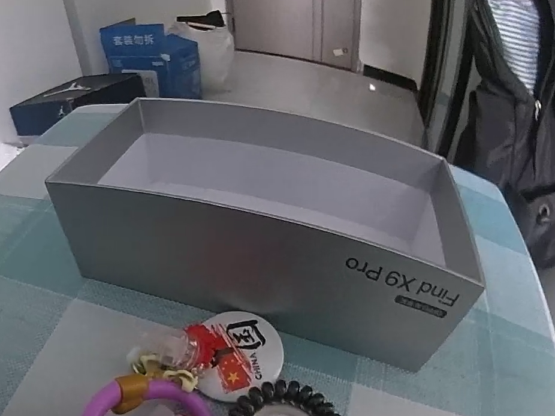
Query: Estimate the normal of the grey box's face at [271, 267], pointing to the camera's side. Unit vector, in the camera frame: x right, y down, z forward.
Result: [-0.18, 0.57, -0.80]
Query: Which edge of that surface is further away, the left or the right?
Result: The left edge
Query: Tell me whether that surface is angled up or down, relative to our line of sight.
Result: Down
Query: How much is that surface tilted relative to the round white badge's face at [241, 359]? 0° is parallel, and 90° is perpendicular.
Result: 82°
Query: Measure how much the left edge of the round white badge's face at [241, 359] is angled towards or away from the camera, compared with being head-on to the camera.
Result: Away from the camera by 3°
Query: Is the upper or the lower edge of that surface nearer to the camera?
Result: The lower edge
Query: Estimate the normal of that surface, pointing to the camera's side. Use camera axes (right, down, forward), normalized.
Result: [0.00, -0.73, -0.68]
